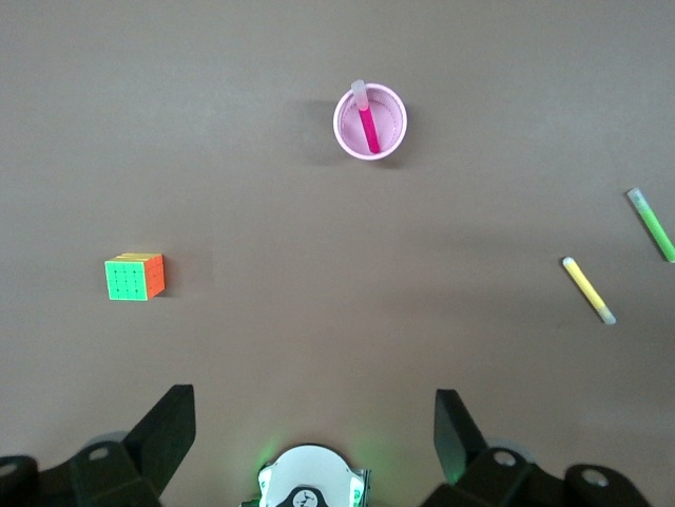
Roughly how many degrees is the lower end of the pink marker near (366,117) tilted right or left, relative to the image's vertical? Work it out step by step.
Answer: Ends: lower (376,153); upper (356,80)
Result: 15 deg right
